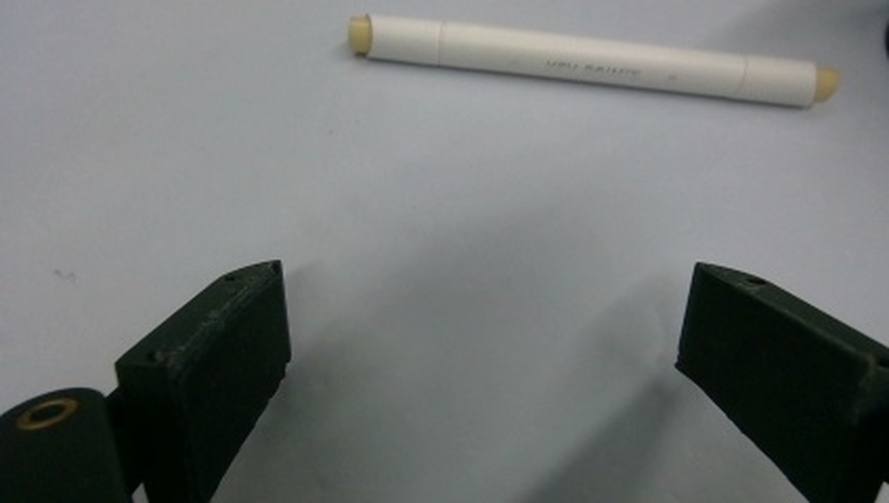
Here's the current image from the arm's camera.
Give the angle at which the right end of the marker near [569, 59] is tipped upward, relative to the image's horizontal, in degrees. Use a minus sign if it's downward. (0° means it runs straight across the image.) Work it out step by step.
Ends: right [836, 88]; left [348, 36]
Result: -6
